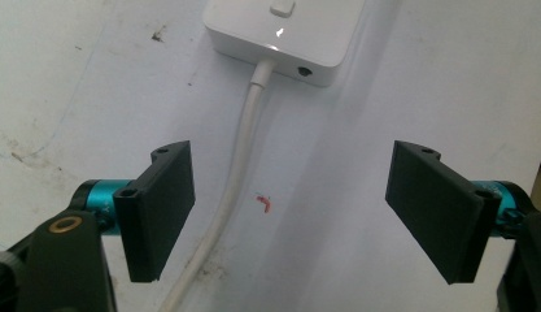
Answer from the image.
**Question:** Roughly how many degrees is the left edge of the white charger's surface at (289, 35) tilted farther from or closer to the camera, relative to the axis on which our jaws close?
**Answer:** farther from the camera by 3 degrees

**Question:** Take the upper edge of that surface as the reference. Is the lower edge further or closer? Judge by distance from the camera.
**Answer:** closer

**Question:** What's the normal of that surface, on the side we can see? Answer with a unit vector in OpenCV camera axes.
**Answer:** (-0.04, -0.13, -0.99)

